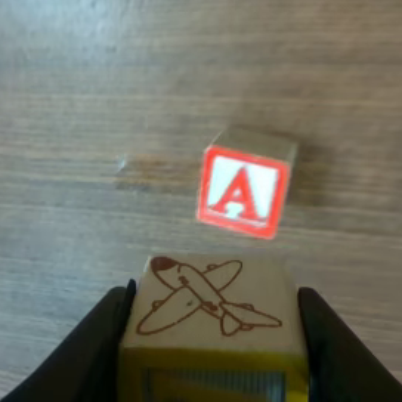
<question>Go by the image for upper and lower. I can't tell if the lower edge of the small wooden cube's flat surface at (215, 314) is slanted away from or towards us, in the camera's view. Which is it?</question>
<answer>towards</answer>
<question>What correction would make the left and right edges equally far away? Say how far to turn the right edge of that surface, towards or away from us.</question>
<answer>turn it away from us by 1°</answer>
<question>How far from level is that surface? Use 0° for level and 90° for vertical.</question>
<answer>86°</answer>
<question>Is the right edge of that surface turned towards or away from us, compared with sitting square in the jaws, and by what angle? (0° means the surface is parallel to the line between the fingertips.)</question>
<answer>towards by 1°</answer>
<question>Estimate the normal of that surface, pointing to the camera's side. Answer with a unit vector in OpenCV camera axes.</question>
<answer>[-0.02, -0.89, -0.46]</answer>
